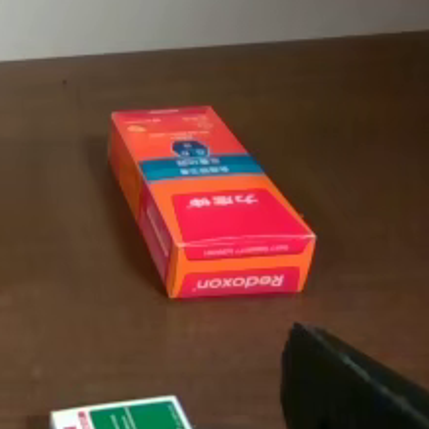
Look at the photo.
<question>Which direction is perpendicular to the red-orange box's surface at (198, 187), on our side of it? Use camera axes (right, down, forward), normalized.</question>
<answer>[0.13, -0.80, -0.58]</answer>
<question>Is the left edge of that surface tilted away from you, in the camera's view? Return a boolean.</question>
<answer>False</answer>
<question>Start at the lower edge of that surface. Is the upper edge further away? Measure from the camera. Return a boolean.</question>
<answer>True</answer>
